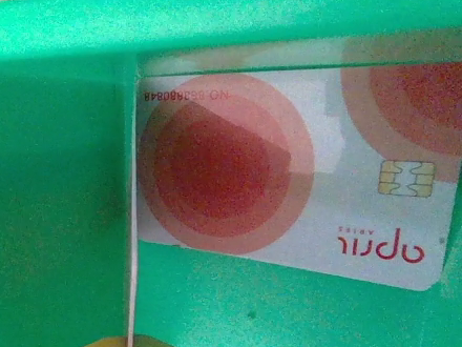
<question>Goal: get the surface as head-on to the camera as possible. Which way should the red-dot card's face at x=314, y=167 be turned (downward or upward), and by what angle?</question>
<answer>turn it 9 degrees upward</answer>
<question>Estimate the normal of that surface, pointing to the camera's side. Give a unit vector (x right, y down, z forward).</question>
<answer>(-0.30, 0.17, -0.94)</answer>
